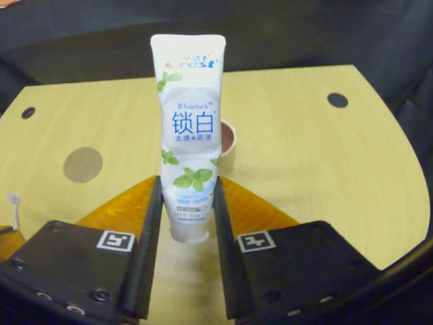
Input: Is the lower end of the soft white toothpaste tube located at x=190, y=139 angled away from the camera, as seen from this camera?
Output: Yep.
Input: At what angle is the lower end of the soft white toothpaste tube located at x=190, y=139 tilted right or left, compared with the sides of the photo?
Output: 0°.
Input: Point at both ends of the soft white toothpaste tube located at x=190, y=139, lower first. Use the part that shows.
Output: x=190, y=243 and x=189, y=33
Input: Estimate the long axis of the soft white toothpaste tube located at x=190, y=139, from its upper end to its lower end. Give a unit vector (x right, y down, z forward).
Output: (-0.02, 0.92, 0.40)
